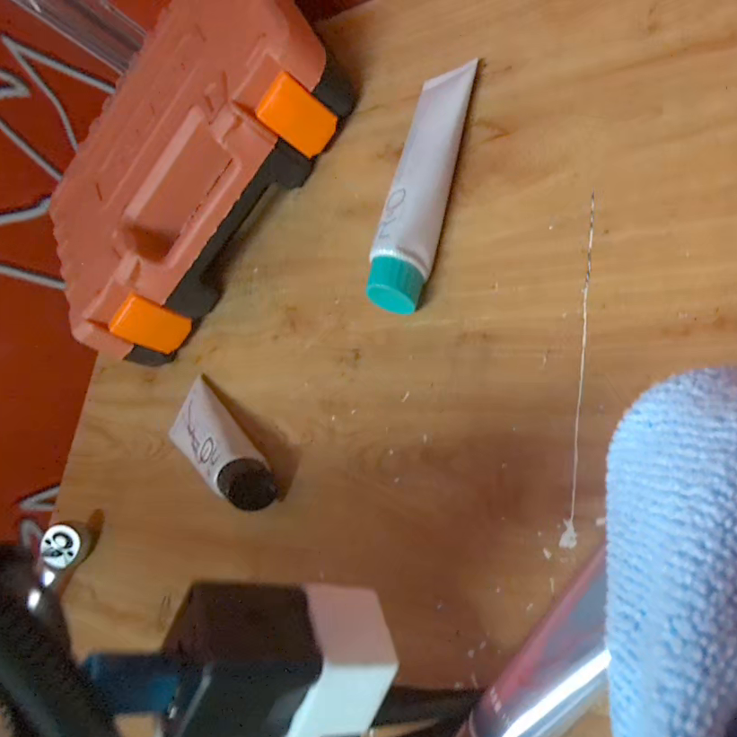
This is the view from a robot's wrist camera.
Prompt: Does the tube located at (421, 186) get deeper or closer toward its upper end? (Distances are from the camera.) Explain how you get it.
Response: Ends: upper (458, 47); lower (388, 311)
Axis, lower to upper (right, down, forward): x=0.26, y=-0.86, z=0.43
Result: Deeper

